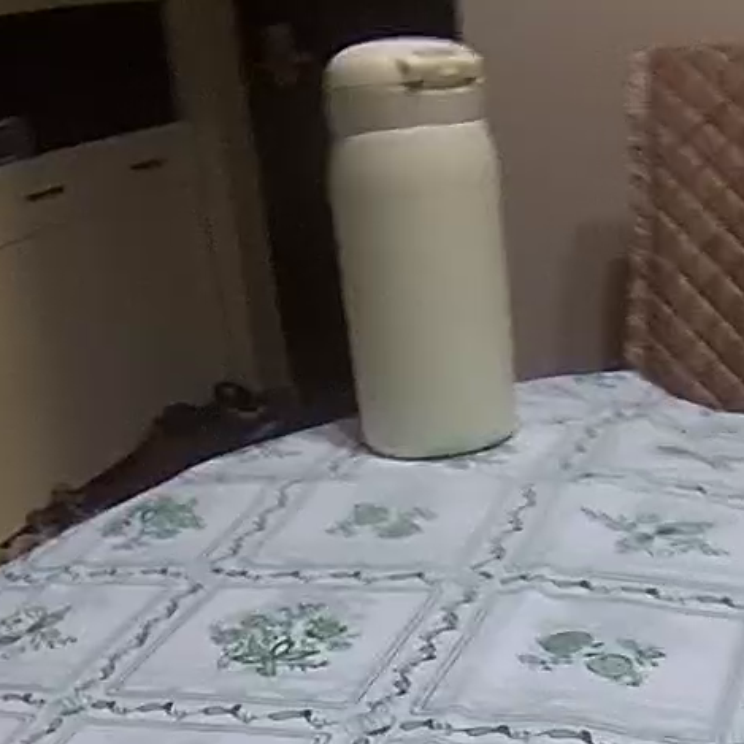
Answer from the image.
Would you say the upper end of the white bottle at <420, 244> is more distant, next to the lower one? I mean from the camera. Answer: no
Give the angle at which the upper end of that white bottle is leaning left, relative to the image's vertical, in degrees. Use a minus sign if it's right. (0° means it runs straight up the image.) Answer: 3
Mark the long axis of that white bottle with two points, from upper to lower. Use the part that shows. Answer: <409, 37> and <432, 456>
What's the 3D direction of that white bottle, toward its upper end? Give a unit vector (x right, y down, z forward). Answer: [-0.08, -0.97, -0.25]
